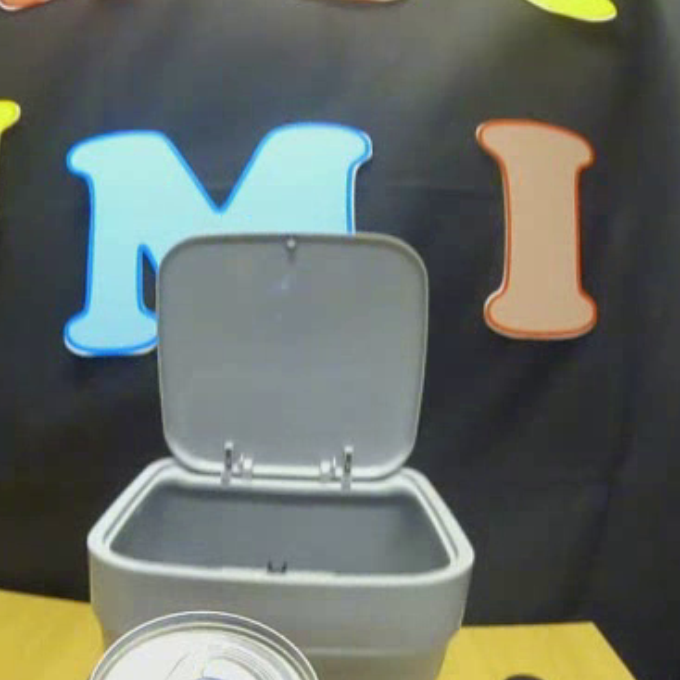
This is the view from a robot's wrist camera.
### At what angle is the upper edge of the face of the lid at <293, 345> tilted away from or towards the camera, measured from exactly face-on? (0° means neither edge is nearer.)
11° towards the camera.

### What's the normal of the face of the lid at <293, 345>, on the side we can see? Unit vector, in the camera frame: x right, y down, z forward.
(0.06, 0.18, -0.98)

